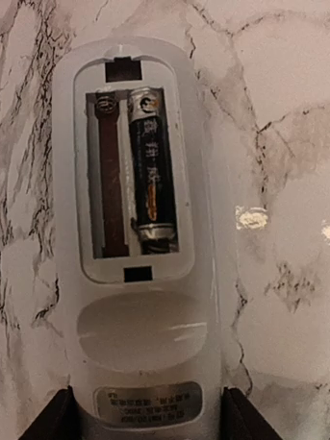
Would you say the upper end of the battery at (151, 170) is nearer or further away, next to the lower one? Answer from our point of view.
Further away.
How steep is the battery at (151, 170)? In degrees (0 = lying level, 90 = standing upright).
1 degree.
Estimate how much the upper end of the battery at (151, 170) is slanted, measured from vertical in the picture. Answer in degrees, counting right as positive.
-5
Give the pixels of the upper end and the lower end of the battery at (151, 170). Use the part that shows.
(143, 87) and (159, 252)
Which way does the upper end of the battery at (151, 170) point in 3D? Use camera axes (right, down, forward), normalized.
(-0.09, -0.99, 0.09)
